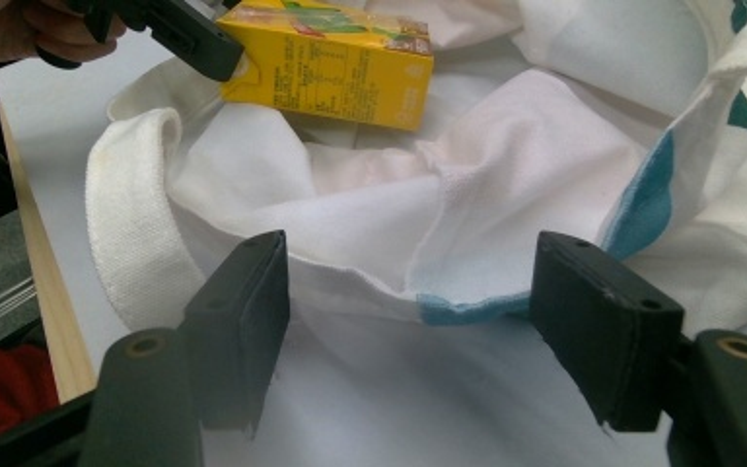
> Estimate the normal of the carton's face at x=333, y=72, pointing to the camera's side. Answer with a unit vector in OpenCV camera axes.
(-0.02, 0.54, -0.84)
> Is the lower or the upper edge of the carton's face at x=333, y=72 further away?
lower
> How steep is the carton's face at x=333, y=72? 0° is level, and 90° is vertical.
75 degrees
